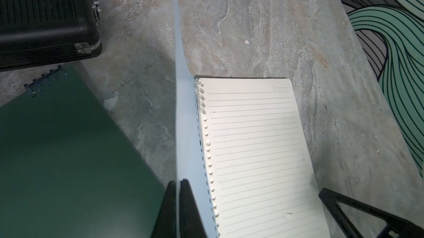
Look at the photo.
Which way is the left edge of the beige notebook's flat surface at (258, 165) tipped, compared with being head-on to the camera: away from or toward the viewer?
Toward
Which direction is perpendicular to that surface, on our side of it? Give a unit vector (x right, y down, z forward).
(0.43, -0.11, -0.90)
